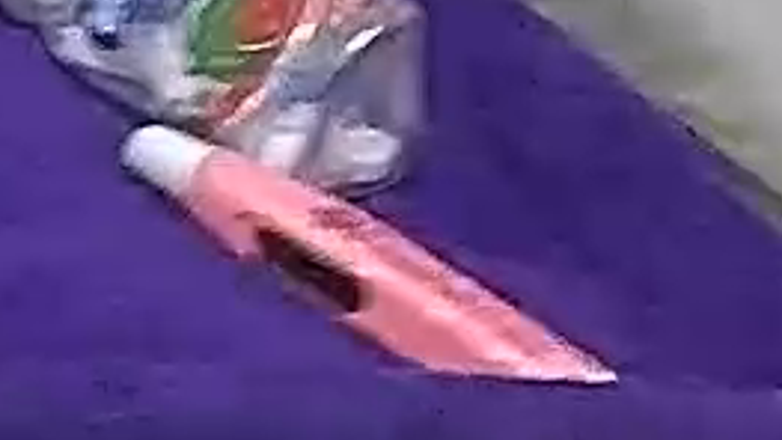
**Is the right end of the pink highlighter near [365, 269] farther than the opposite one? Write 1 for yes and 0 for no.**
0

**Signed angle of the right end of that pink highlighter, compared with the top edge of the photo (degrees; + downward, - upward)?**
29

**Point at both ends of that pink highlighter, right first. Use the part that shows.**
[598, 408] and [122, 145]

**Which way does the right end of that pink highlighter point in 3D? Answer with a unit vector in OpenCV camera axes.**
(0.87, 0.43, -0.25)

